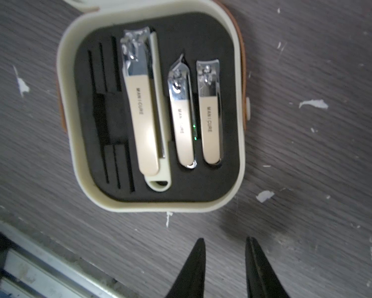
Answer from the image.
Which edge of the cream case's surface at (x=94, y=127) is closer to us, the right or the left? the right edge
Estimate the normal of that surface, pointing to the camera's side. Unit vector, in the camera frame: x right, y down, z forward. (-0.38, 0.15, -0.91)
